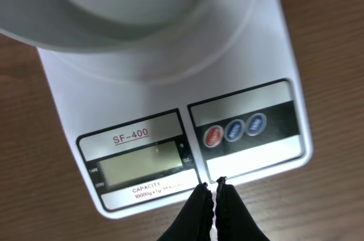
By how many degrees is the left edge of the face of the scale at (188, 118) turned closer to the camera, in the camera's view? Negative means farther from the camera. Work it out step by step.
Normal (right, down, forward): (-0.08, 0.15, -0.99)
Result: -3
